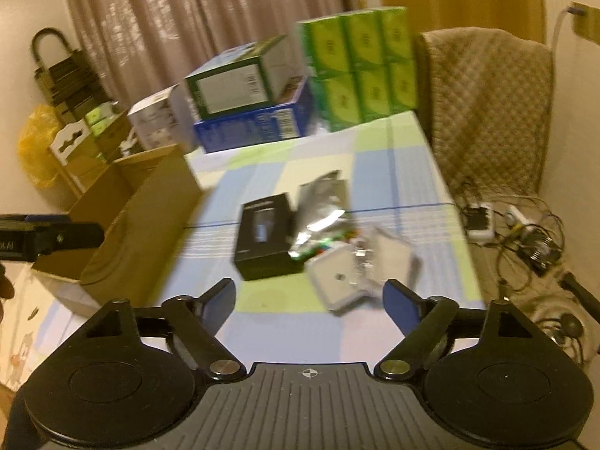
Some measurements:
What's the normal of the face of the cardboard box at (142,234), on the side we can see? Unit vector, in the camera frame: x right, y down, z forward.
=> [0.97, -0.04, -0.26]
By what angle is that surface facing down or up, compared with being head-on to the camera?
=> 2° up
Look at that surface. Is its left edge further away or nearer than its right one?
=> Nearer
